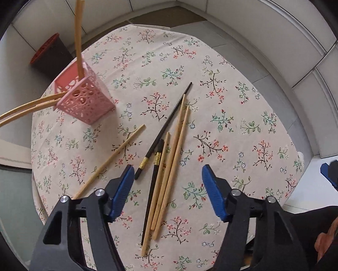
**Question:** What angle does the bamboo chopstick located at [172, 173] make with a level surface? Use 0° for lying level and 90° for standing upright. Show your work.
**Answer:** Ends: lower [154, 239]; upper [188, 106]
Axis, upper to lower (right, down, forward): (-0.24, 0.95, -0.21)
Up: (-0.07, -0.22, -0.97)
Result: 0 deg

